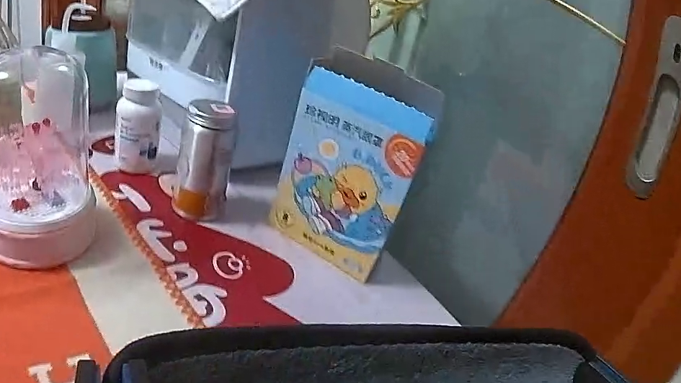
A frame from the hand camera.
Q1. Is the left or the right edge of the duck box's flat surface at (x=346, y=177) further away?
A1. left

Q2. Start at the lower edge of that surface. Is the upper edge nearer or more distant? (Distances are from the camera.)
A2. nearer

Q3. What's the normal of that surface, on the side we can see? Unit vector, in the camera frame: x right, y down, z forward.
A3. [-0.33, 0.30, -0.89]

